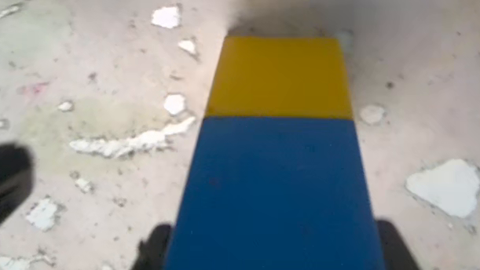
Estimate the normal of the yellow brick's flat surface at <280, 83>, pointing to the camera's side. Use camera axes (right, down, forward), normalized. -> x=-0.03, y=-0.85, z=-0.53
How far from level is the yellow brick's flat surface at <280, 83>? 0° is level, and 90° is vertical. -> 89°.
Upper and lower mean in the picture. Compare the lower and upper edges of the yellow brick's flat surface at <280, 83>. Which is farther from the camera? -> Upper.
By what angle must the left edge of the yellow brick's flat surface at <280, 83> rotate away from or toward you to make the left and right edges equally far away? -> 0°.
